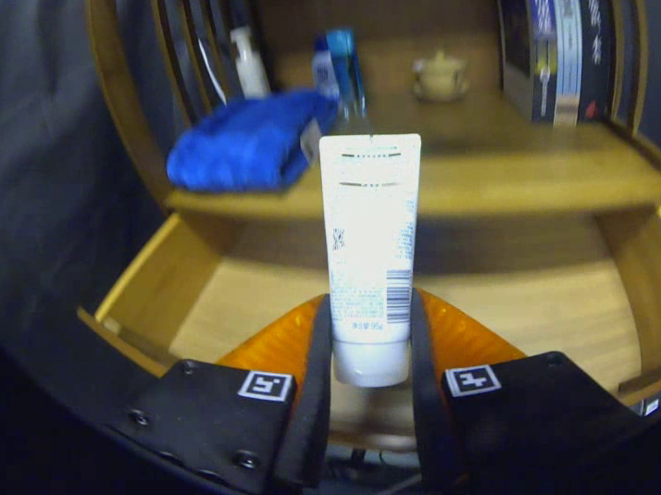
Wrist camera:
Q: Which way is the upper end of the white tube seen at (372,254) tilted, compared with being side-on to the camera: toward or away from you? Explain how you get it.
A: Ends: upper (371,117); lower (373,388)
Axis, lower to upper (right, down, forward): x=-0.02, y=-0.96, z=-0.28
Result: Toward
